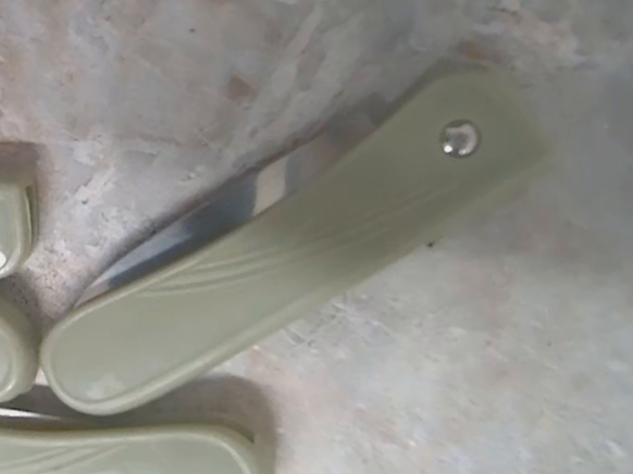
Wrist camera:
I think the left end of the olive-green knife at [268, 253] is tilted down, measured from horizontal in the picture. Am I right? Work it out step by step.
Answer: Ends: left [48, 386]; right [519, 102]
Result: Yes
